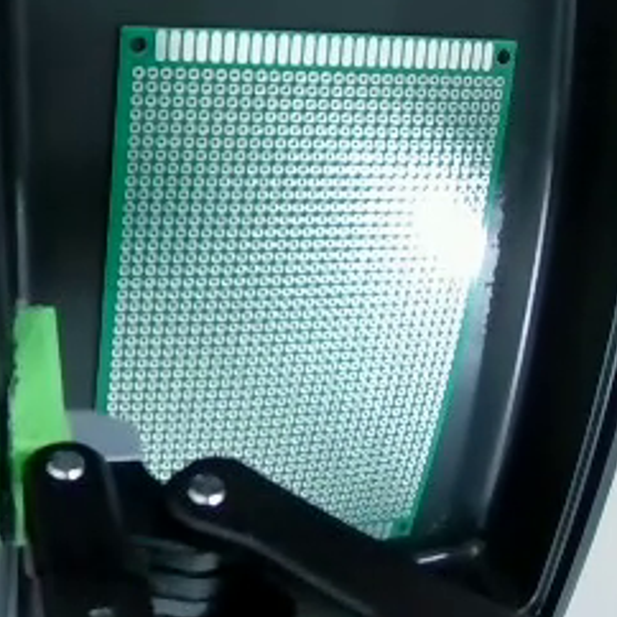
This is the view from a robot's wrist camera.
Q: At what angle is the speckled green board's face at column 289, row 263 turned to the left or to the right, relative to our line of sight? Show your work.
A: Normal (right, down, forward): x=0.35, y=0.43, z=-0.83
Result: right by 21 degrees
